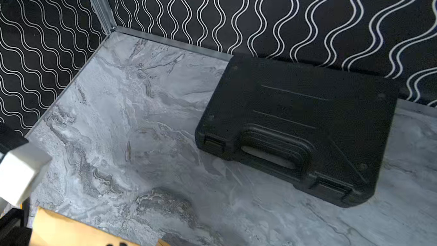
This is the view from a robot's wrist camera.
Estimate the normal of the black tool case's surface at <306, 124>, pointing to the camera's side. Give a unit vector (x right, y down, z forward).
(0.02, -0.51, -0.86)
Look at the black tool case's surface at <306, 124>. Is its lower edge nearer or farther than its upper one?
nearer
